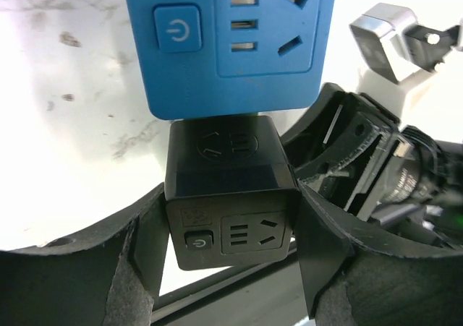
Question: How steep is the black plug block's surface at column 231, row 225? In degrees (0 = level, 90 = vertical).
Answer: 30 degrees

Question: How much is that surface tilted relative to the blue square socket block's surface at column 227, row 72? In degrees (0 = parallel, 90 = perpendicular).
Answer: 4 degrees

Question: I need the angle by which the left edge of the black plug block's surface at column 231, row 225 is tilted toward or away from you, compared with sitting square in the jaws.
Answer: Toward by 8 degrees

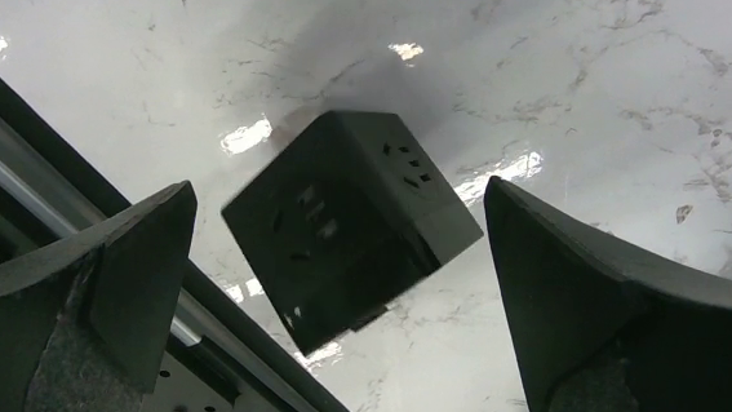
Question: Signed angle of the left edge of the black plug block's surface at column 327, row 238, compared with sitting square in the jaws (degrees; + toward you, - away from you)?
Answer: -28

